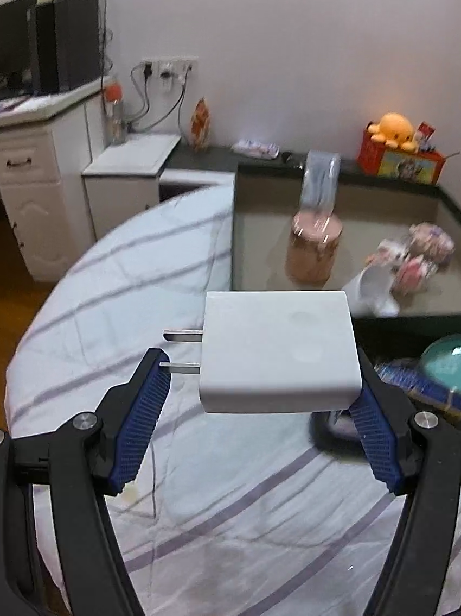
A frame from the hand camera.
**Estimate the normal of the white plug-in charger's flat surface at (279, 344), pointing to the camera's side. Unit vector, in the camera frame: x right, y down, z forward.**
x=-0.07, y=-0.55, z=-0.84

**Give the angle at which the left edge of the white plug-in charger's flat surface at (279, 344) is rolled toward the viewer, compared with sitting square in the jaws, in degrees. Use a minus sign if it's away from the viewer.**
-2

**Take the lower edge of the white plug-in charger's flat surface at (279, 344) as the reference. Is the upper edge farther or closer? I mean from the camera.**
farther

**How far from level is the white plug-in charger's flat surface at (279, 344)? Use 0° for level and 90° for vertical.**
11 deg

